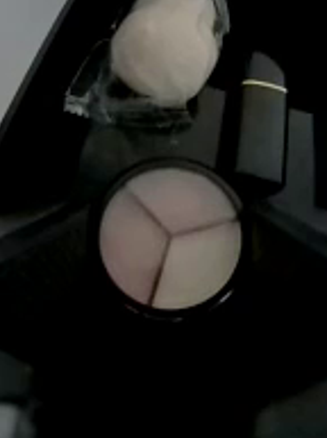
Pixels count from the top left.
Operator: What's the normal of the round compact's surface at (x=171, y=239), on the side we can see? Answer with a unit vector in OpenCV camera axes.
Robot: x=0.07, y=-0.12, z=-0.99
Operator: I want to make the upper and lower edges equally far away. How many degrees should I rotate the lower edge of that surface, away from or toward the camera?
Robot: Turn it 4 degrees away from the camera
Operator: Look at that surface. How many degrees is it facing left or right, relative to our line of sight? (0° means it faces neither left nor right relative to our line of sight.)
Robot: 5 degrees right
